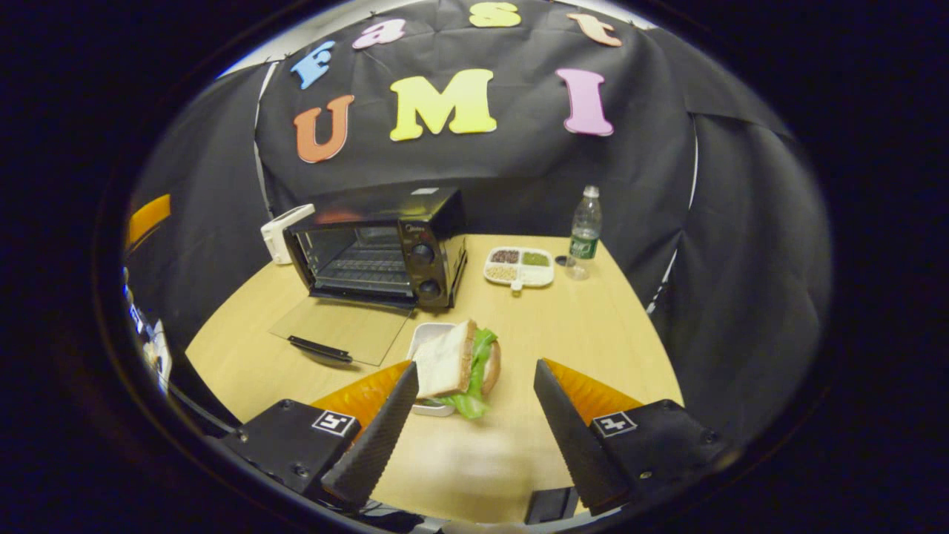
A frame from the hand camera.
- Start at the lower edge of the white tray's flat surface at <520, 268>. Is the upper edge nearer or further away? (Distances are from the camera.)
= further away
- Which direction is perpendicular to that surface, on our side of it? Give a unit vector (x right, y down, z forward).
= (-0.05, -0.80, -0.60)
